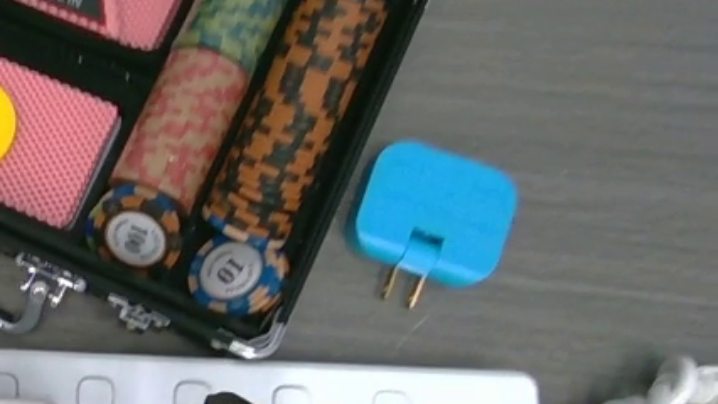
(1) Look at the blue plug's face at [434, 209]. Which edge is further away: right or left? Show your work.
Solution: Normal (right, down, forward): [0.35, -0.29, -0.89]
Result: right
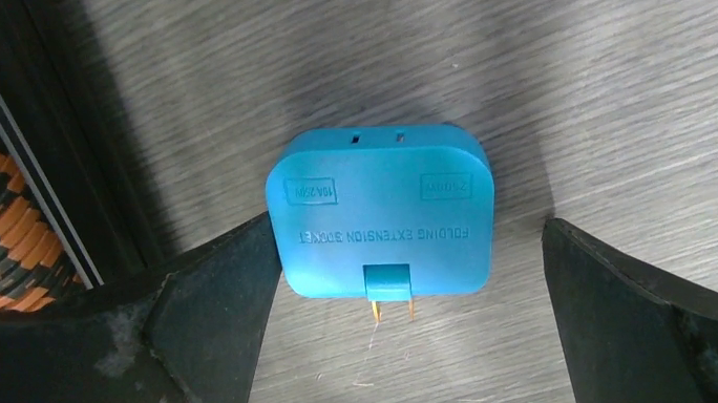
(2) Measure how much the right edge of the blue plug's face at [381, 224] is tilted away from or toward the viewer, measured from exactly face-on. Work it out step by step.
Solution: Normal (right, down, forward): [-0.13, 0.46, -0.88]
Result: toward by 6 deg
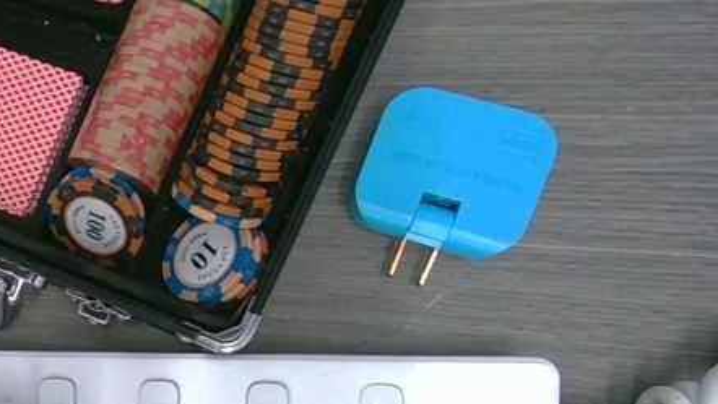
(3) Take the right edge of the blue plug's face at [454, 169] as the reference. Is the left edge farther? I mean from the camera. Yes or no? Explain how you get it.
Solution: Normal (right, down, forward): [0.21, -0.24, -0.95]
Result: no
